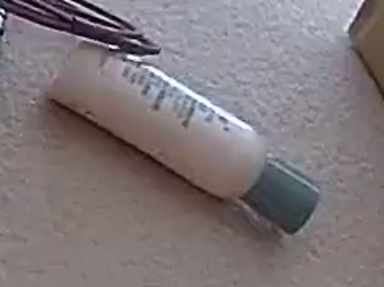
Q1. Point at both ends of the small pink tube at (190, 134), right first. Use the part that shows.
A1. (311, 215) and (66, 58)

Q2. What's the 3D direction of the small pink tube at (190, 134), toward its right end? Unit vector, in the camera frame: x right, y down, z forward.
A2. [0.83, 0.51, 0.24]

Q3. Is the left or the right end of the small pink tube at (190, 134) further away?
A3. Right.

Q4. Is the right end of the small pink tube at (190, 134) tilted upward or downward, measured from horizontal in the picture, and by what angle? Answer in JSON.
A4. {"direction": "down", "degrees": 33}

